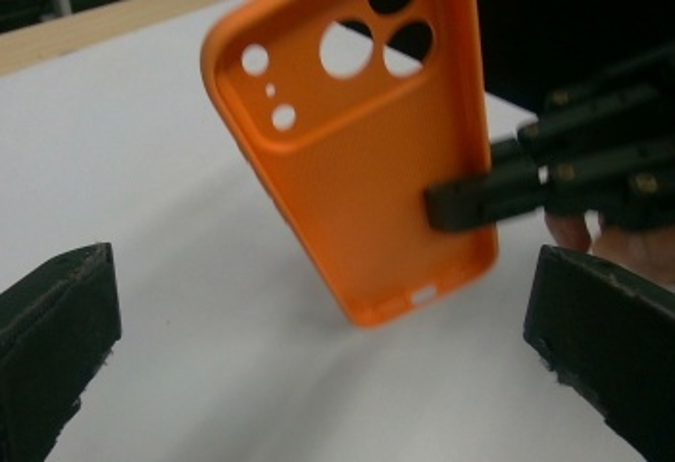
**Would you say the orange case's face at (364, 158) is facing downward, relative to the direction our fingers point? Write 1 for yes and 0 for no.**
1

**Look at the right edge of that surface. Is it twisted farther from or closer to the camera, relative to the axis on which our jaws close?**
Farther from the camera.

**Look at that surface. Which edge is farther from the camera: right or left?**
The right edge.

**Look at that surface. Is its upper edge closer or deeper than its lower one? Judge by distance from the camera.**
Closer.

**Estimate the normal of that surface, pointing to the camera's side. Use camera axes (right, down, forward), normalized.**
[0.31, 0.60, -0.73]

